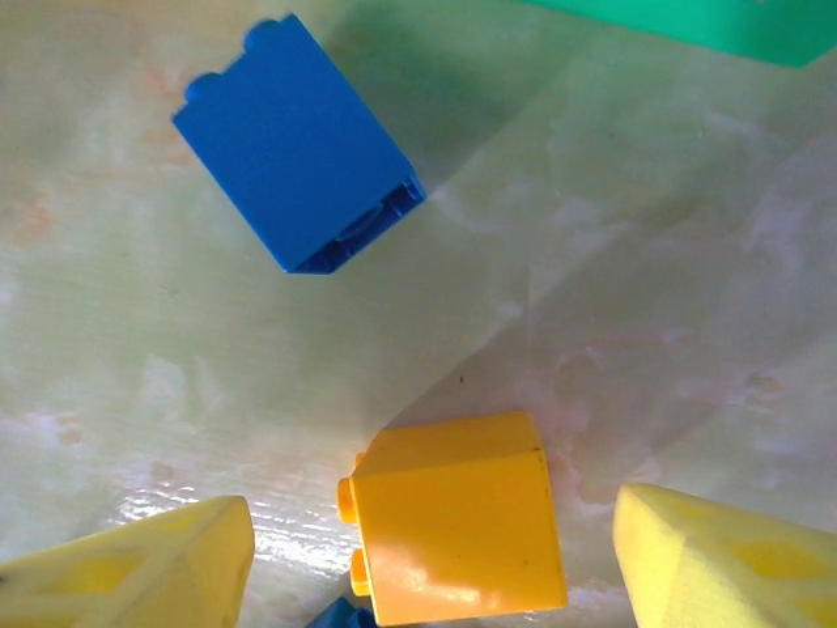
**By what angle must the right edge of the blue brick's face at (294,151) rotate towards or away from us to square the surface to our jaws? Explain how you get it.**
Normal (right, down, forward): [-0.10, 0.08, -0.99]
Line between the fingertips: [1.00, -0.03, -0.02]
Result: turn it away from us by 4 degrees

